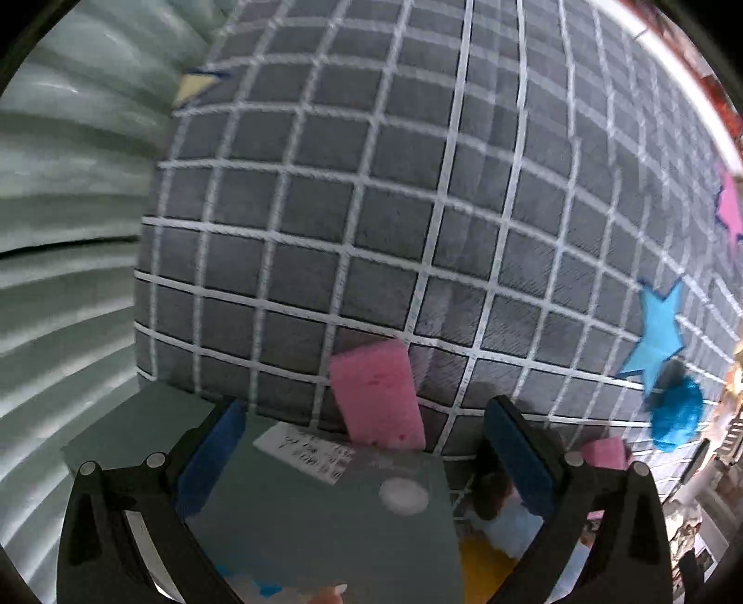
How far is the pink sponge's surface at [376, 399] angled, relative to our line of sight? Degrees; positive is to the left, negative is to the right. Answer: -2
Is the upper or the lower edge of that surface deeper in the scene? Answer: the lower edge
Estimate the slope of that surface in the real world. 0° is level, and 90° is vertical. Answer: 1°
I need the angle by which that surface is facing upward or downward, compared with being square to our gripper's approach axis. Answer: upward by 5°
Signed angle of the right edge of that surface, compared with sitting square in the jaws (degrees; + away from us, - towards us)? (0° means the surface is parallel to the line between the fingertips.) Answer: -1
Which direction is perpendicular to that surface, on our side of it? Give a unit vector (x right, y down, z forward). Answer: (0.02, 0.13, -0.99)
